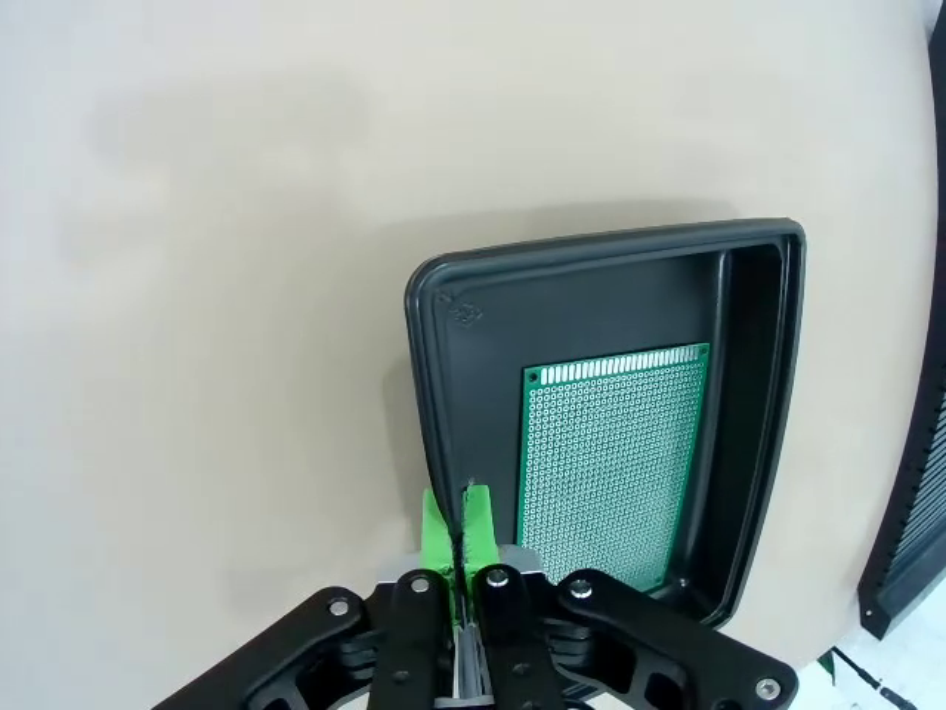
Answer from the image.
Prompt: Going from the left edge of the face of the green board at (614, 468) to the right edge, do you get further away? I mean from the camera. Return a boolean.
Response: true

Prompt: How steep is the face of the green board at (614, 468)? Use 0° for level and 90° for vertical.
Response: 2°

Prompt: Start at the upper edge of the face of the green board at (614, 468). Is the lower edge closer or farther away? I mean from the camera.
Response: farther away

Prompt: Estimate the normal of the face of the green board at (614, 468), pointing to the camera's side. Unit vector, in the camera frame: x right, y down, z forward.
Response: x=0.29, y=0.30, z=-0.91

